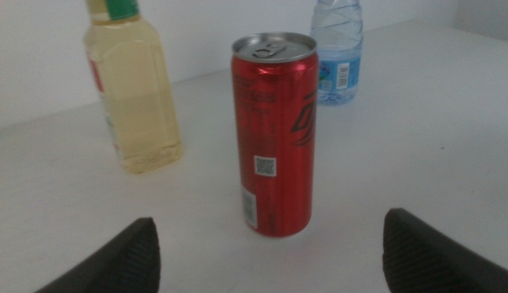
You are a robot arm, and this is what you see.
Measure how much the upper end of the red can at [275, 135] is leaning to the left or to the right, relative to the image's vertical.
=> Left by 1°.
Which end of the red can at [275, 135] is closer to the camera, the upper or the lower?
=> Upper.
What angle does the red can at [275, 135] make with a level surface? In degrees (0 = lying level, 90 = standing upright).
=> 85°.
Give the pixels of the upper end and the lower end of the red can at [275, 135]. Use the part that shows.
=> [274, 32] and [277, 236]
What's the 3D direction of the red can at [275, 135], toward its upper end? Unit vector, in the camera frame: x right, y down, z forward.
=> [-0.05, -0.80, -0.59]
